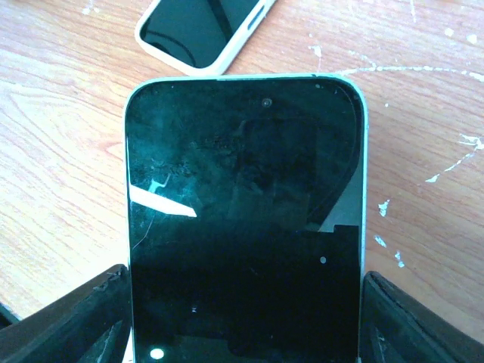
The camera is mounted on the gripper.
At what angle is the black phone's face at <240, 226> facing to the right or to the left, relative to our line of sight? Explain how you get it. Normal (right, down, forward): [-0.10, 0.06, -0.99]
Result: 6 deg left
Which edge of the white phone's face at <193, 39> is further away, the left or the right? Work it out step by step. Normal (right, down, forward): [-0.23, -0.23, -0.95]
Result: Left
